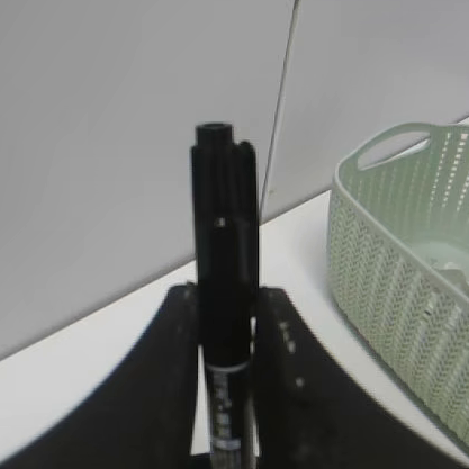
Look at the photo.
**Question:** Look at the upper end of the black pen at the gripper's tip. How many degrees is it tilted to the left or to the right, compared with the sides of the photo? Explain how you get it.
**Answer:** Ends: upper (x=224, y=123); lower (x=229, y=468)
Result: to the left by 1°

